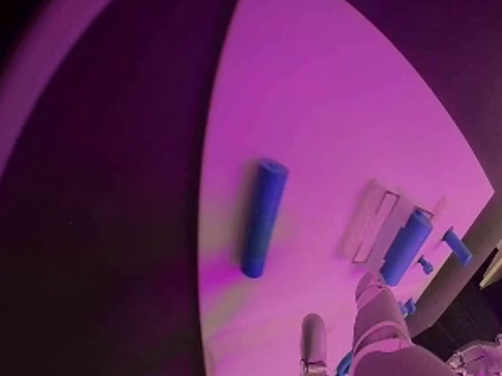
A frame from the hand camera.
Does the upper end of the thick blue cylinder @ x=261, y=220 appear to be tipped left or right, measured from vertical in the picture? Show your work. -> Ends: upper x=275, y=162; lower x=251, y=277
Result: right
